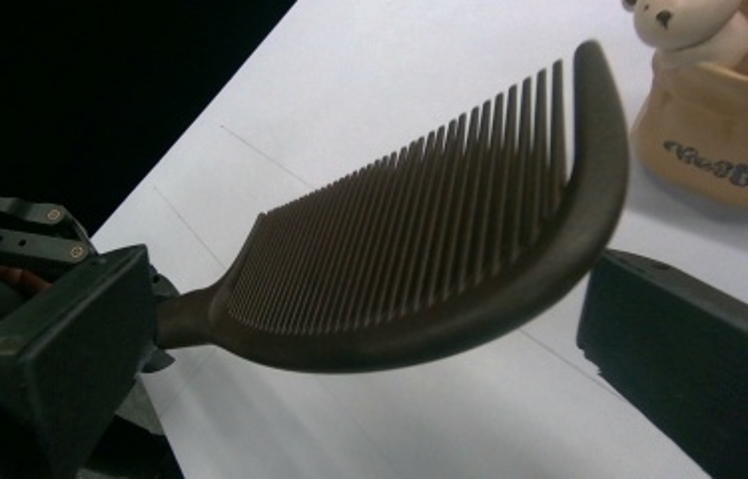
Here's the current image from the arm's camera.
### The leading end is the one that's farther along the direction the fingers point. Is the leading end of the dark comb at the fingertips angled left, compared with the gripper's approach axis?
Yes

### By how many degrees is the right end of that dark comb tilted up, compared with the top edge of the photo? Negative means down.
18

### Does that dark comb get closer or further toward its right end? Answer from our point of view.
Closer

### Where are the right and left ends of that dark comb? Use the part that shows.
column 657, row 179 and column 161, row 337

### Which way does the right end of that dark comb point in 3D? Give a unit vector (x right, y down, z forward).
(0.73, -0.28, -0.62)

